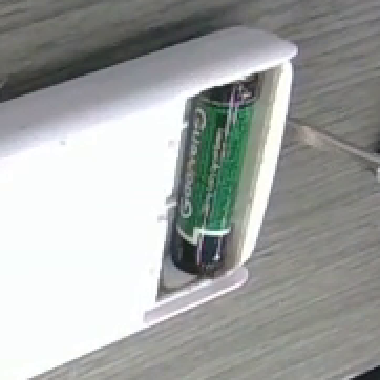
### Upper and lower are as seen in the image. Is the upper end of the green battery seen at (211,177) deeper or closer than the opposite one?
Closer.

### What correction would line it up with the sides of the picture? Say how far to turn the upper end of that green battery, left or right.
Turn it 10 deg left.

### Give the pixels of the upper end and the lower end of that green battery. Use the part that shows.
(229,76) and (193,275)

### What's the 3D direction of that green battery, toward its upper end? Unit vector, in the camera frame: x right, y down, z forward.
x=0.12, y=-0.84, z=-0.53

